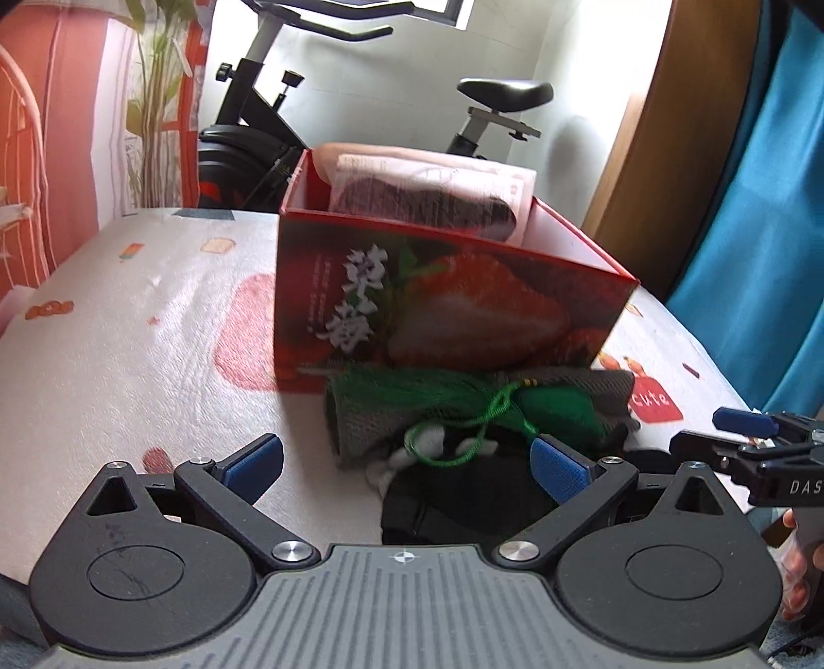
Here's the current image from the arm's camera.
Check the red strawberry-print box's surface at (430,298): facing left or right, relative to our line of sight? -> Right.
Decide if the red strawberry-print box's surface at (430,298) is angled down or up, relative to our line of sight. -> Down.
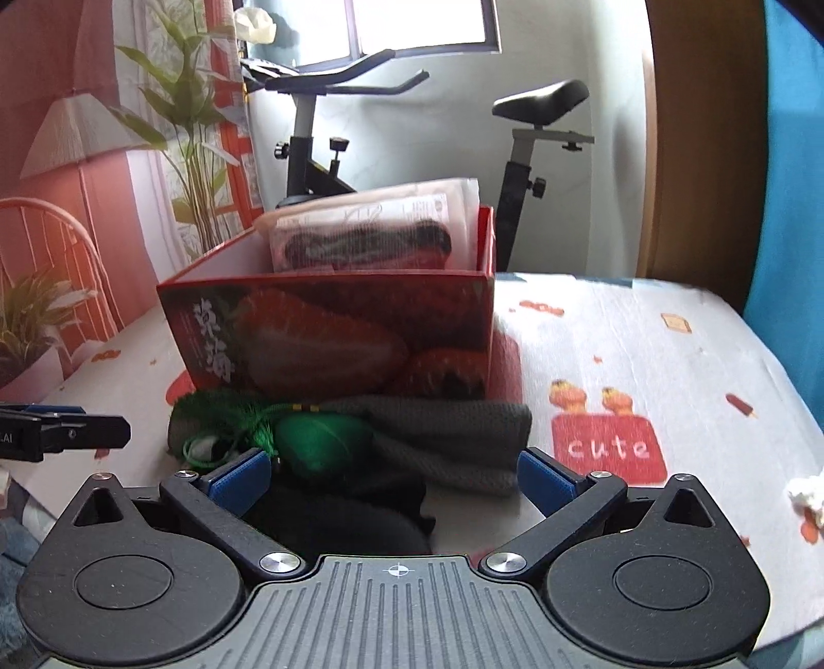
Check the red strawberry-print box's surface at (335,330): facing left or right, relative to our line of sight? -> Left.
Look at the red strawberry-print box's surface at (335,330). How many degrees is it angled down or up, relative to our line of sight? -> 31 degrees down.
